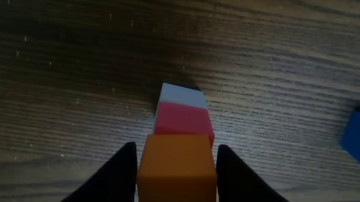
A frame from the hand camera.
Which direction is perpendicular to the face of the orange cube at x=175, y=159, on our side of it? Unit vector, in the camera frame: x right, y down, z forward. [0.02, -0.88, -0.48]
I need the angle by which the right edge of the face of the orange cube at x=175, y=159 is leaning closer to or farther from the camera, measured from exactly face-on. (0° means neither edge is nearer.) farther by 1°
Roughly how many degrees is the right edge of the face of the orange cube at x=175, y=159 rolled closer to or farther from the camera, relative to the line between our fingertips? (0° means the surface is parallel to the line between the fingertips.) farther by 1°
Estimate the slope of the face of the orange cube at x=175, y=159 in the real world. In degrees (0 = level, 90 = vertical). 82°
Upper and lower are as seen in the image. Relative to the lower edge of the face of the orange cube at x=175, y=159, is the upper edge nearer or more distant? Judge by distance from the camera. more distant
